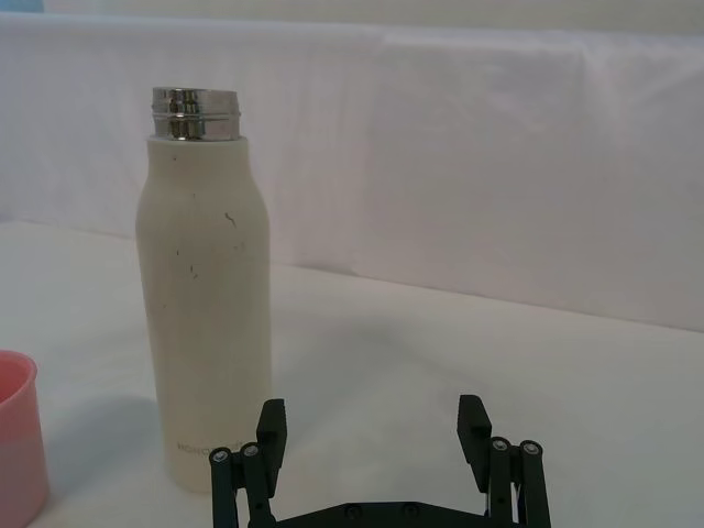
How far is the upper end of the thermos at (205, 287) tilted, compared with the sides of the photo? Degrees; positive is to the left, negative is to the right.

3

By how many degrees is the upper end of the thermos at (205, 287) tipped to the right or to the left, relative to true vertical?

Right by 2°.

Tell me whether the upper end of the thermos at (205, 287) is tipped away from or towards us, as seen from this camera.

Towards.

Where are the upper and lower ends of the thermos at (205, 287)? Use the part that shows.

(196, 88) and (217, 490)

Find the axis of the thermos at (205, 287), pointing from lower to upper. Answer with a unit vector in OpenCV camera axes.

x=0.06, y=-0.95, z=-0.30

